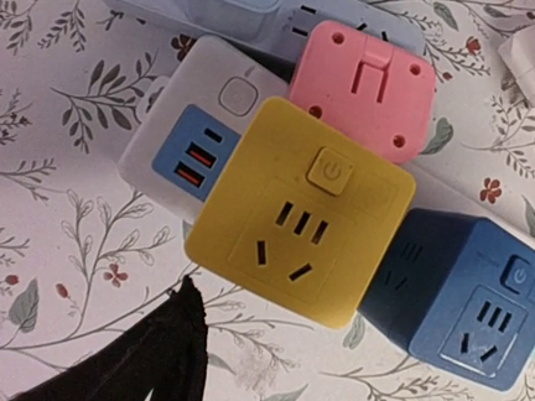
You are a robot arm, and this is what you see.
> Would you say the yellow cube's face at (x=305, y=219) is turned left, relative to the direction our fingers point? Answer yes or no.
No.
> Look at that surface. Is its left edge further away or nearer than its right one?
Nearer.
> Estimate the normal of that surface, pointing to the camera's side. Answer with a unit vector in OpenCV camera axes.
(0.10, 0.06, -0.99)
